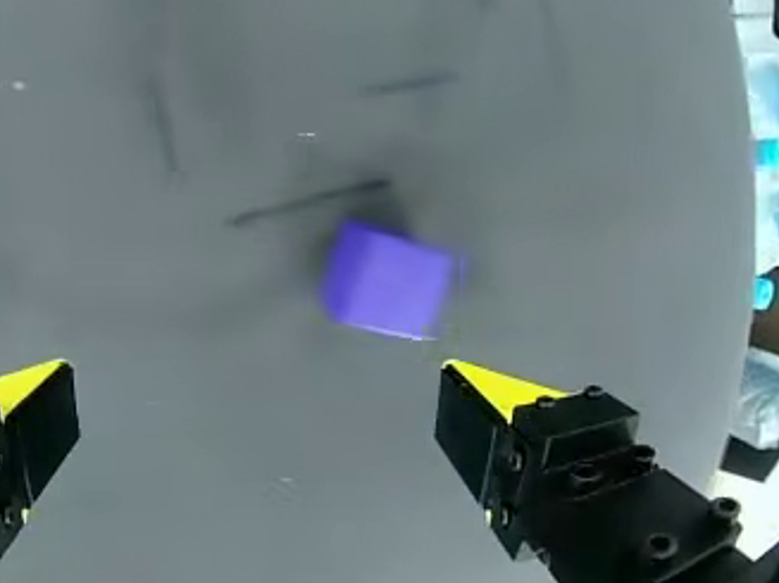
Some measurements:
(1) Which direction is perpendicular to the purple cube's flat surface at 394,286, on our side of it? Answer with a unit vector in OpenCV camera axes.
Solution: x=0.37, y=0.26, z=-0.89
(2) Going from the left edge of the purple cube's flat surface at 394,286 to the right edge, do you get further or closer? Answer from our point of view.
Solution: further
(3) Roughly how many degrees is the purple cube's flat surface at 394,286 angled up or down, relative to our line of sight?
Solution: 16° down
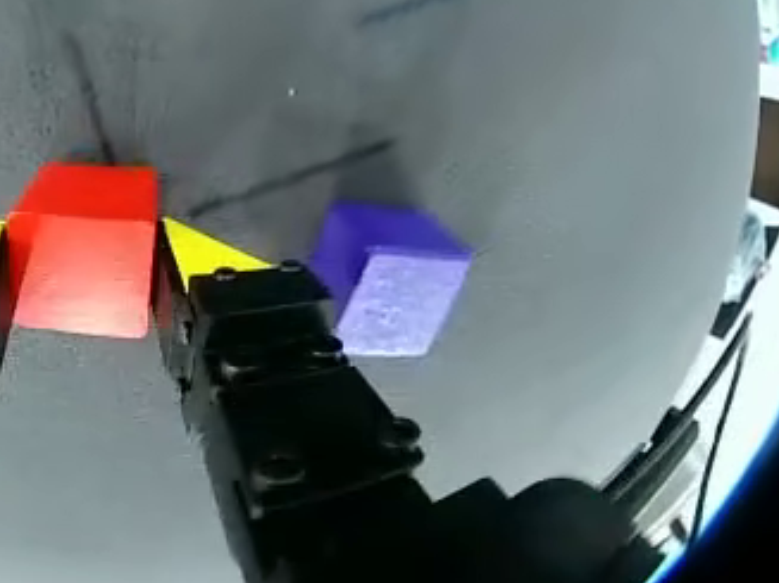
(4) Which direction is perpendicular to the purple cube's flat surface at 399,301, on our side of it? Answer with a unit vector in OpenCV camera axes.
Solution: x=0.39, y=0.52, z=-0.76
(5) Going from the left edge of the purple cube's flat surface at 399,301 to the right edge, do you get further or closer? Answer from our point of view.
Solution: further
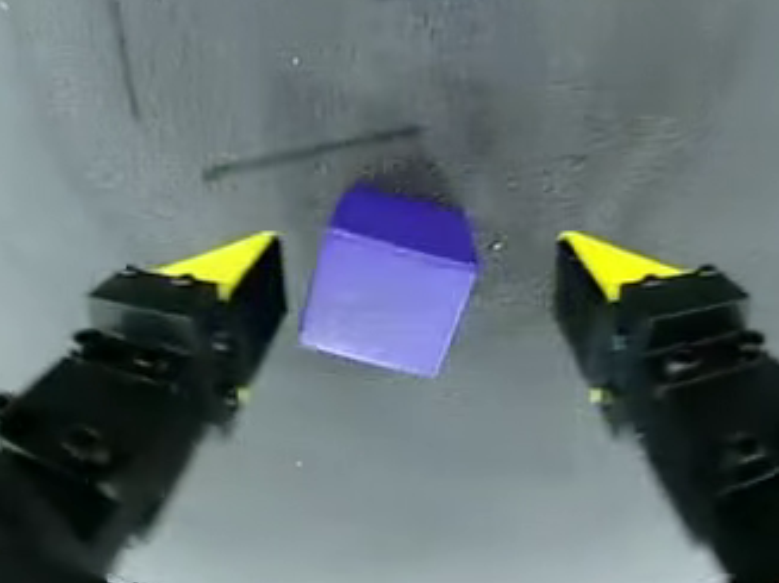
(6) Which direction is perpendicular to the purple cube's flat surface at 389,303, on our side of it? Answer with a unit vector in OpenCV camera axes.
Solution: x=-0.06, y=0.48, z=-0.87
